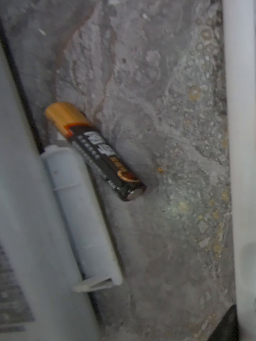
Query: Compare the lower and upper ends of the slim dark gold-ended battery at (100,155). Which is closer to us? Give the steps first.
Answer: Ends: upper (55,102); lower (135,197)
Axis, lower to upper (right, down, forward): x=-0.52, y=-0.75, z=0.42
Result: the lower end
